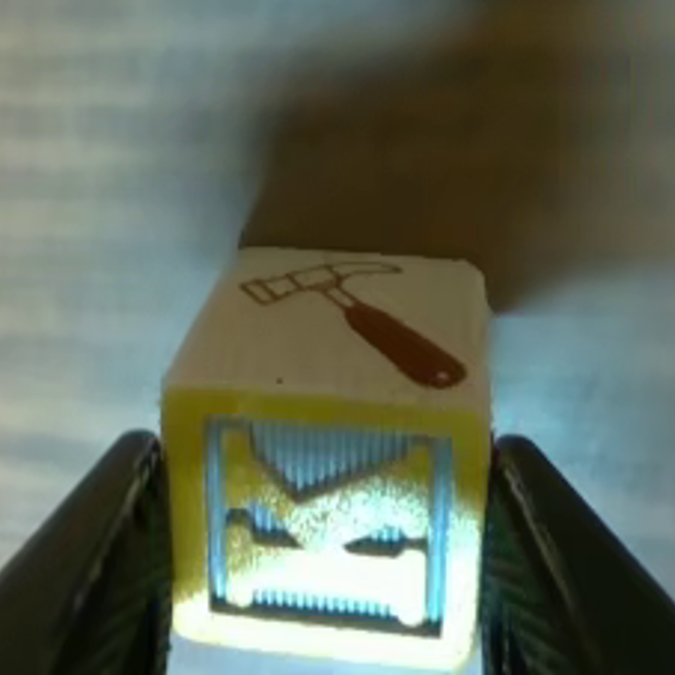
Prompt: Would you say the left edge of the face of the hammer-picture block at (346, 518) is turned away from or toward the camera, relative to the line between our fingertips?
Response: away

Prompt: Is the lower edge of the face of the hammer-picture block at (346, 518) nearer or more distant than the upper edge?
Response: more distant

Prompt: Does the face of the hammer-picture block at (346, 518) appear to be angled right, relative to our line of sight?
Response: no

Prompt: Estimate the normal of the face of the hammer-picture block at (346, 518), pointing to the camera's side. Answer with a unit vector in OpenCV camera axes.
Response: x=-0.14, y=0.39, z=-0.91

